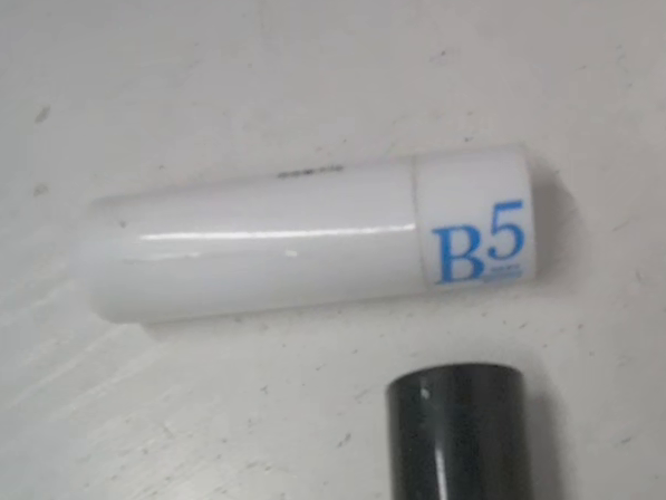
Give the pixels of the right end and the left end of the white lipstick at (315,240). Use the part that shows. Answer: (537,210) and (78,273)
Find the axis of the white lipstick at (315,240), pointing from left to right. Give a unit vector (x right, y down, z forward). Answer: x=0.97, y=-0.13, z=-0.20
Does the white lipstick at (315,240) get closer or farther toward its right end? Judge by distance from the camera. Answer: Closer
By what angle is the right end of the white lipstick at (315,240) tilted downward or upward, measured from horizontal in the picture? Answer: Up by 8°
